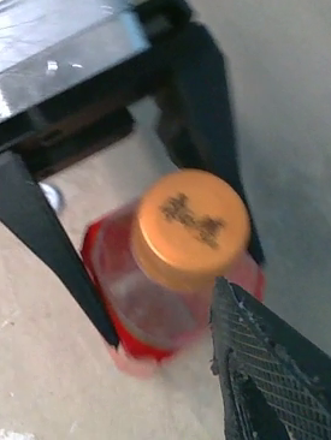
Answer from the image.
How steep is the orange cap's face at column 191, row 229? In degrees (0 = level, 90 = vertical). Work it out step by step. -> Normal (right, down, forward): x=0.19, y=-0.25, z=-0.95
Up: x=0.15, y=-0.30, z=-0.94
Result: 4 deg
